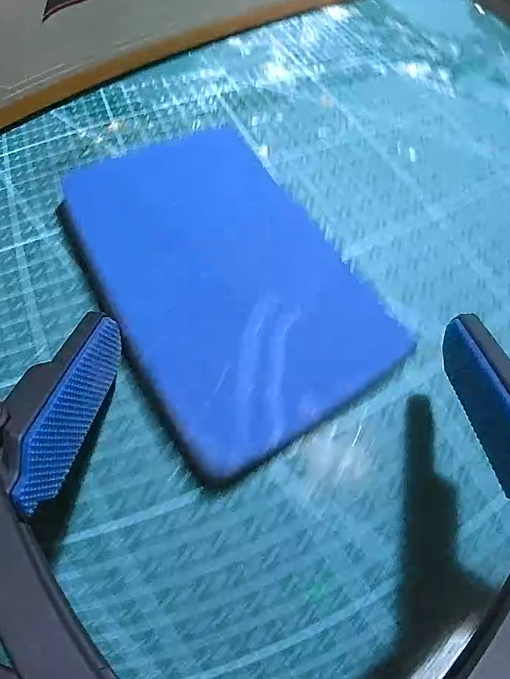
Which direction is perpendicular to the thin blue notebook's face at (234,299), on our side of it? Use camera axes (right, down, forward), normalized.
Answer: x=0.11, y=-0.38, z=-0.92
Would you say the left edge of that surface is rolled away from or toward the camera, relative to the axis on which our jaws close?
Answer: Toward the camera
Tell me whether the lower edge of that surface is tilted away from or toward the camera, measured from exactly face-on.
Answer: Toward the camera
